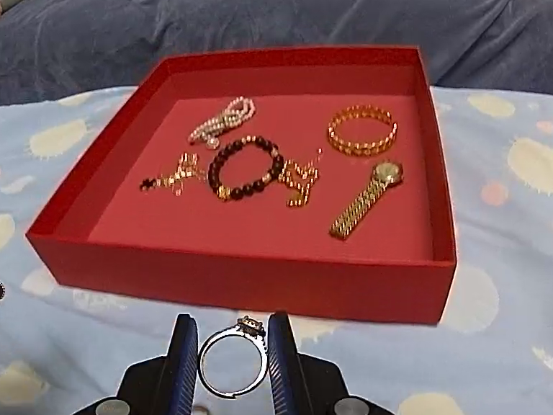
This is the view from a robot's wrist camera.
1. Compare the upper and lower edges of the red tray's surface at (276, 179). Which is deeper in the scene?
Upper.
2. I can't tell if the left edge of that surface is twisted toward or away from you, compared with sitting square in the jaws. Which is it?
Away.
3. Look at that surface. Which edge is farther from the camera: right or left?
Left.
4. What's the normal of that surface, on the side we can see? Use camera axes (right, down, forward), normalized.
[-0.13, -0.71, -0.69]
